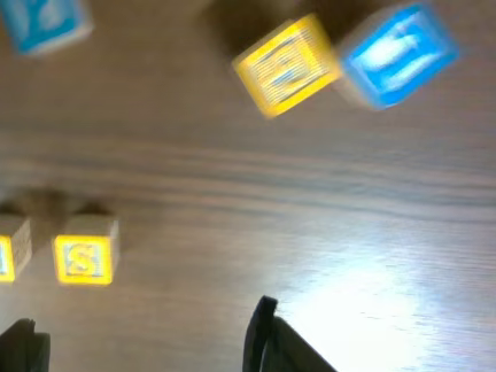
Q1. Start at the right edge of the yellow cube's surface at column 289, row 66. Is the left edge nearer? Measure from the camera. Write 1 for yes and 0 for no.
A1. 1

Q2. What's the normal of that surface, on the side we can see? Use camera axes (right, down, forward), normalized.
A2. x=0.16, y=0.34, z=-0.93

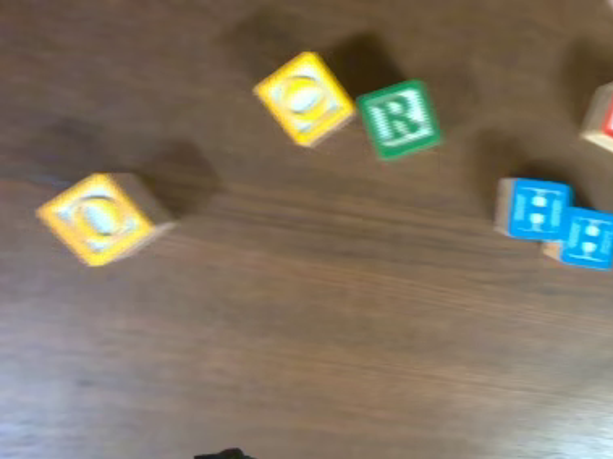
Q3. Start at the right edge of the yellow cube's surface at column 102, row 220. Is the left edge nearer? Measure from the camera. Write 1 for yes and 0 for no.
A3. 0

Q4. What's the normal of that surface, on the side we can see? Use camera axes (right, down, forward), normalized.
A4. x=-0.11, y=0.12, z=-0.99

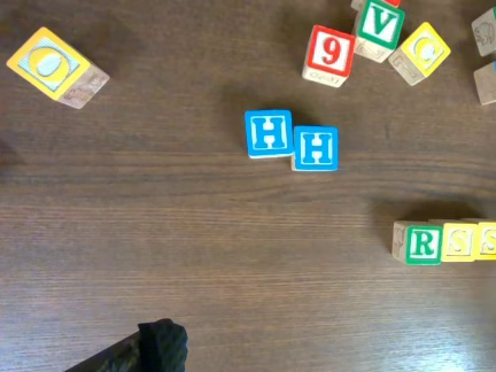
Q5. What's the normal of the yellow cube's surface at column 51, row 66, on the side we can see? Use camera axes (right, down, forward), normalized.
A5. x=-0.04, y=0.03, z=-1.00

